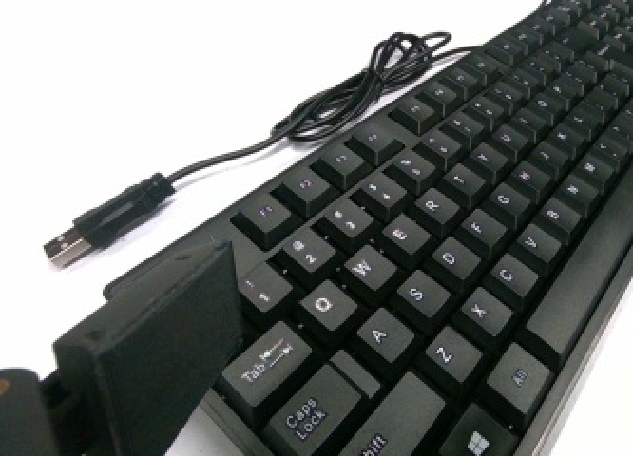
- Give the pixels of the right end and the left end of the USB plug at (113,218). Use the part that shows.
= (167,180) and (51,261)
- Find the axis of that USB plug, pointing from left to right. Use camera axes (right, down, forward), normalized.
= [0.68, -0.65, 0.33]
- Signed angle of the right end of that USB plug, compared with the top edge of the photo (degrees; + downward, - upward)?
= -35
